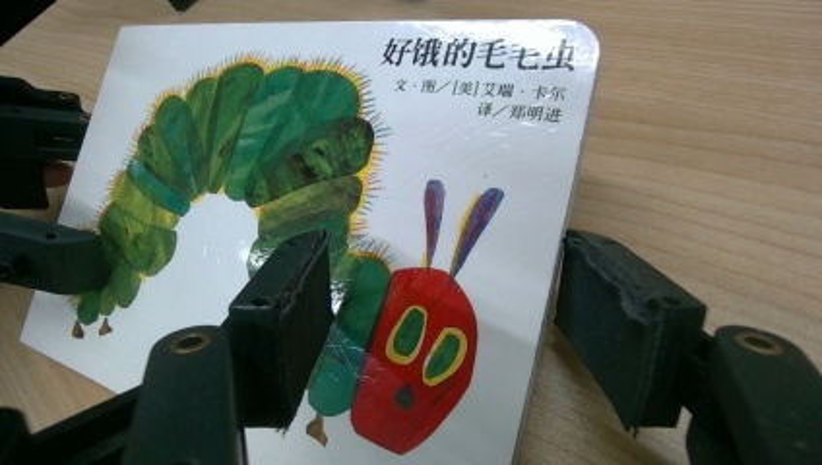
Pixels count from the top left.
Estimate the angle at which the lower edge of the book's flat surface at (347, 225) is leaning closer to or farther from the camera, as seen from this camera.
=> 12° closer to the camera
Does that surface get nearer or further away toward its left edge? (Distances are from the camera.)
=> further away
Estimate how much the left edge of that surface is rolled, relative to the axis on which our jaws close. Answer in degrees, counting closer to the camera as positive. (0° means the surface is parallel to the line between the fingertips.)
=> -23
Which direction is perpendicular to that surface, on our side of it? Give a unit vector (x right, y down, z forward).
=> x=-0.39, y=-0.17, z=-0.91
